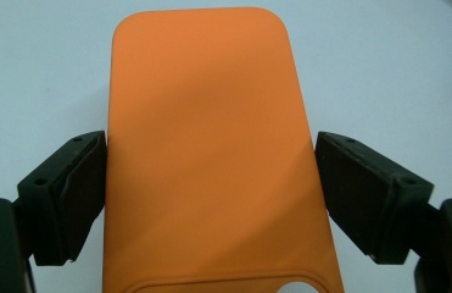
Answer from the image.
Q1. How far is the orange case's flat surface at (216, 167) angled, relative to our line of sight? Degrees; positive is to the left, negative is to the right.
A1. -8

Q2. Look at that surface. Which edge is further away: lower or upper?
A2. the upper edge

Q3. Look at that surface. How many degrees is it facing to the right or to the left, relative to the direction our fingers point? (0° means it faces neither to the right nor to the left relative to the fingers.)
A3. to the right by 4 deg

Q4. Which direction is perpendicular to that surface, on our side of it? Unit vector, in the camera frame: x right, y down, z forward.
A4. (0.17, -0.28, -0.94)

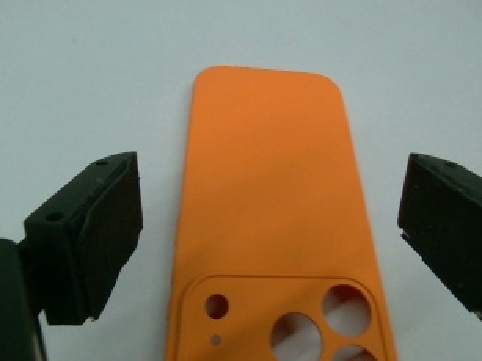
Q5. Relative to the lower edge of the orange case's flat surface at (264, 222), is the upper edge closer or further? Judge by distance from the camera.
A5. further

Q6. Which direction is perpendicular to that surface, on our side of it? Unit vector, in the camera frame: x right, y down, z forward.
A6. (0.10, -0.50, -0.86)

